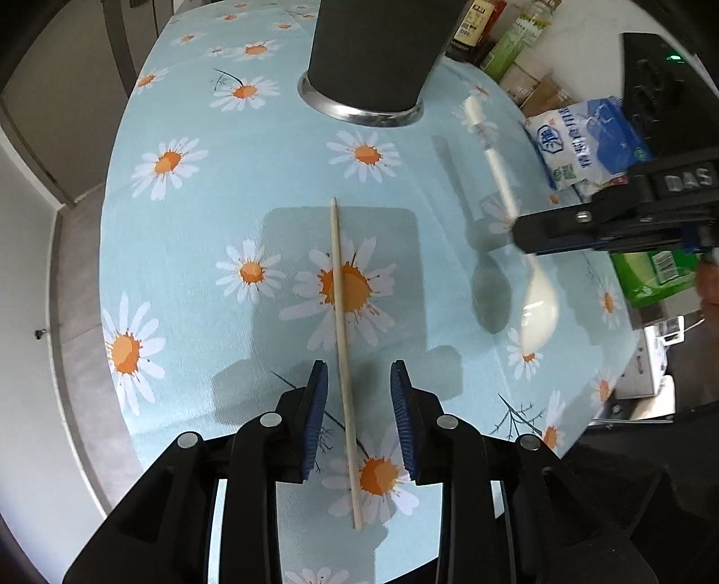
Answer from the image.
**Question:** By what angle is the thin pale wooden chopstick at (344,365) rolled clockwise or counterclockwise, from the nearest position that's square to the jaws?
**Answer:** 6 degrees counterclockwise

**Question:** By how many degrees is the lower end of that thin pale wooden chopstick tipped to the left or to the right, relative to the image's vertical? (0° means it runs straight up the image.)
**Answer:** 5 degrees to the right

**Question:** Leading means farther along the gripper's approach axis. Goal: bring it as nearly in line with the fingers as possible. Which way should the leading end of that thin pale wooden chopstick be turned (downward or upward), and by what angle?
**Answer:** turn it 62 degrees downward

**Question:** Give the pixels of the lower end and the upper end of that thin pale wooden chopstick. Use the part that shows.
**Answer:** (360,529) and (333,198)

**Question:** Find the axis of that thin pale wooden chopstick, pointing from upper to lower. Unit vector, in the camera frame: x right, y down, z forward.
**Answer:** (0.08, 0.96, -0.25)

